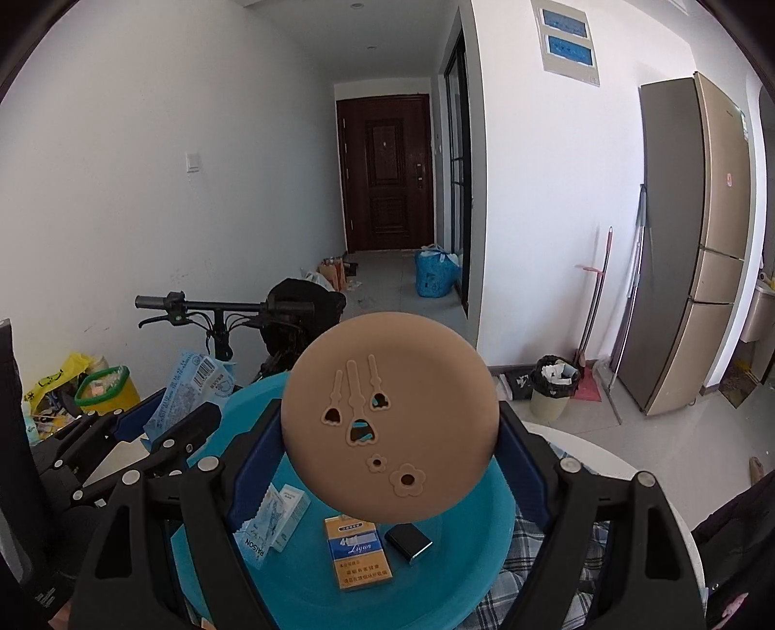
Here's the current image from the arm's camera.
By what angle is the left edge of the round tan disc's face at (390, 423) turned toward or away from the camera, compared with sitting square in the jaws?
away by 4 deg

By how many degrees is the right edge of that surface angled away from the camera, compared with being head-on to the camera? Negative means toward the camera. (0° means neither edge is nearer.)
-3

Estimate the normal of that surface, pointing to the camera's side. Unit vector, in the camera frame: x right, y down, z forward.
x=-0.06, y=-0.14, z=-0.99

